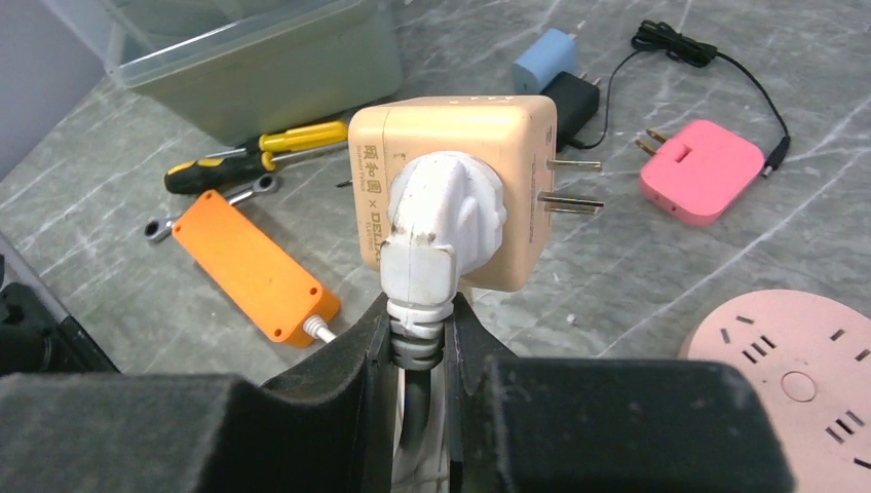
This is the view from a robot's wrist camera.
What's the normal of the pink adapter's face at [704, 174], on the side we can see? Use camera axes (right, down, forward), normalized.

x=-0.30, y=-0.39, z=-0.87

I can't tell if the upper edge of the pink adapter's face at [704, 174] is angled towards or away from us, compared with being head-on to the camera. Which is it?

Away

